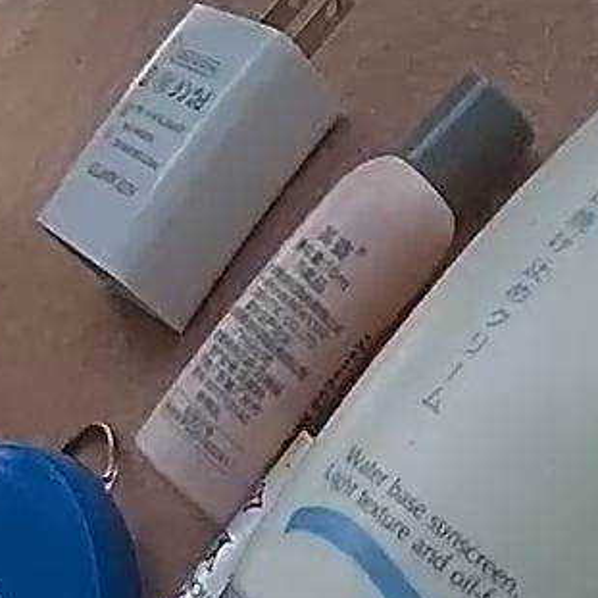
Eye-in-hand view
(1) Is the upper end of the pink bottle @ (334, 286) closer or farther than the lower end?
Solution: Farther
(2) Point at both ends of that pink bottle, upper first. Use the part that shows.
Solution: (513, 102) and (171, 484)
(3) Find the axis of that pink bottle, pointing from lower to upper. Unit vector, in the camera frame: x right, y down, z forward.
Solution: [0.68, -0.72, 0.12]
